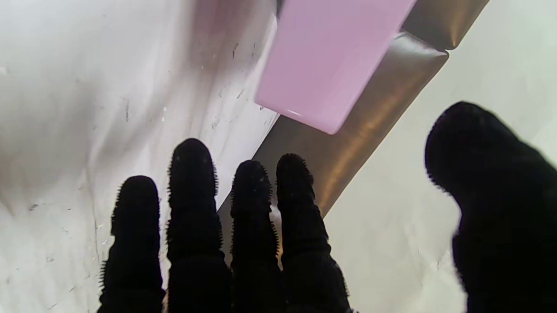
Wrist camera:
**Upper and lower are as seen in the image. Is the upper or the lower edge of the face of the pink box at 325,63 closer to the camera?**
upper

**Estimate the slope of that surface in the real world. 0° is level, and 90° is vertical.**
71°

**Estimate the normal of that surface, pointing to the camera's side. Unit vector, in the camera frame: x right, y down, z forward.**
(-0.13, 0.49, -0.86)

